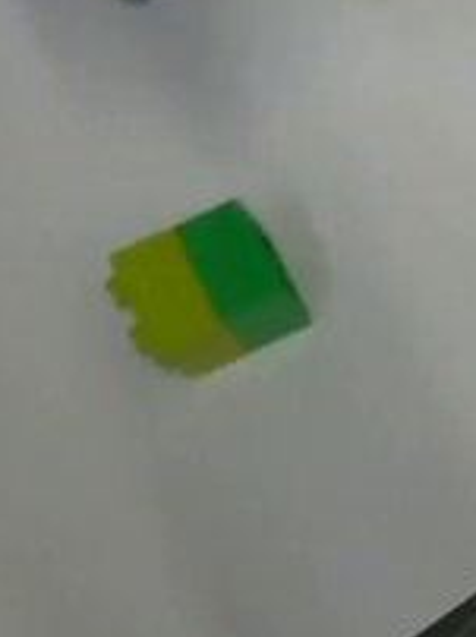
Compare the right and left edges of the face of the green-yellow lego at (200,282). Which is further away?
The left edge.
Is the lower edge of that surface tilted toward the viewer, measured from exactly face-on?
Yep.
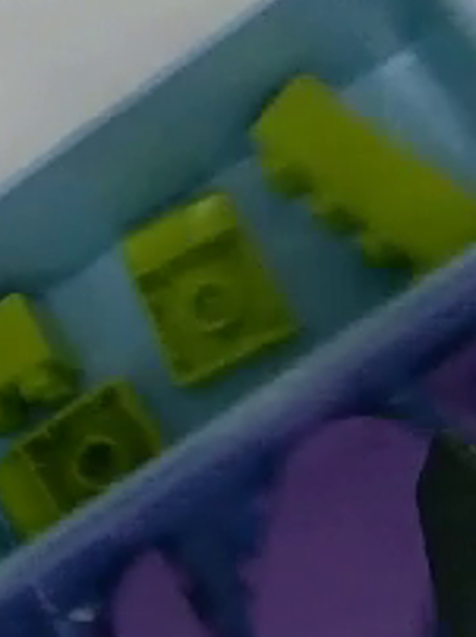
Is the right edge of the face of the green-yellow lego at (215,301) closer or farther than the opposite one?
Closer.
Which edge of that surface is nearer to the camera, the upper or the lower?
The lower edge.
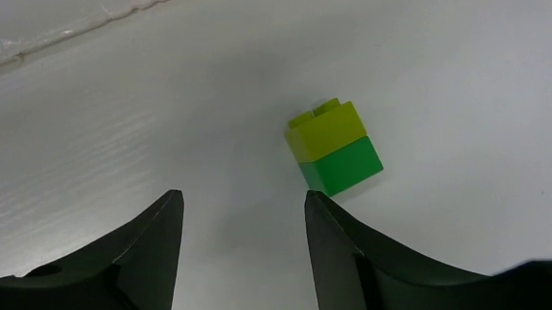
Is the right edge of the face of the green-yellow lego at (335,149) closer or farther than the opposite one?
Farther.
